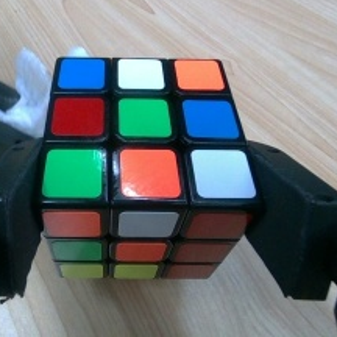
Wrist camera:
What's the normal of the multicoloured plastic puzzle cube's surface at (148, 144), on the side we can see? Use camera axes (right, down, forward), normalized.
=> (0.17, -0.52, -0.83)
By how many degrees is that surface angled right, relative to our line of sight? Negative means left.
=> 9
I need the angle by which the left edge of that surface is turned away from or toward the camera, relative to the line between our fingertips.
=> 1 degree toward
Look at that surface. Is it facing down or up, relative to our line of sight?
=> Up
